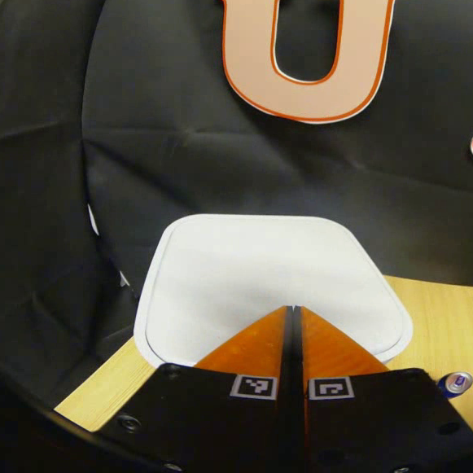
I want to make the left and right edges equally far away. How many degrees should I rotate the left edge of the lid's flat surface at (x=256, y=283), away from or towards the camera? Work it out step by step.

Normal (right, down, forward): (0.05, -0.81, -0.58)
Result: turn it away from the camera by 6 degrees

